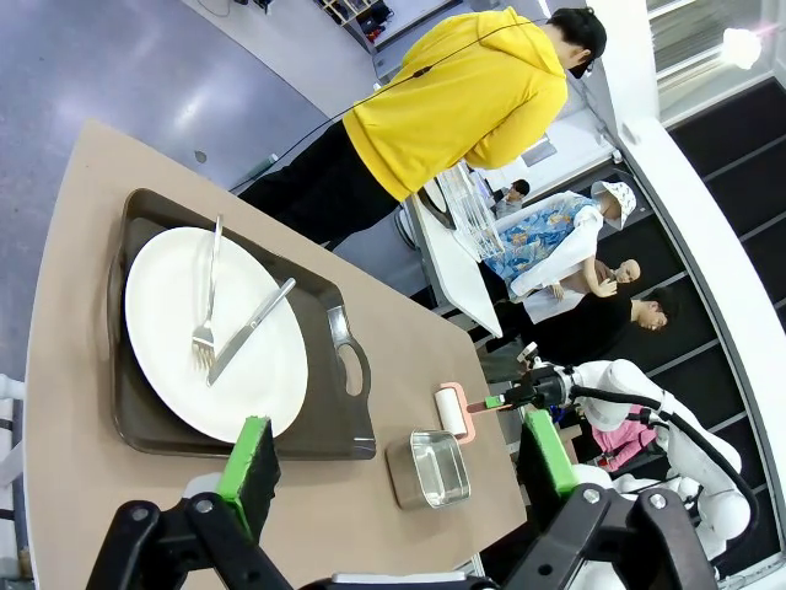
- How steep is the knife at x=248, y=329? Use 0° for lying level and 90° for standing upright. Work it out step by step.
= Ends: lower x=204, y=381; upper x=292, y=278
Axis, upper to lower (right, down, forward): (-0.26, 0.51, -0.82)
Up: (0.82, -0.43, -0.38)
Result: 7 degrees.
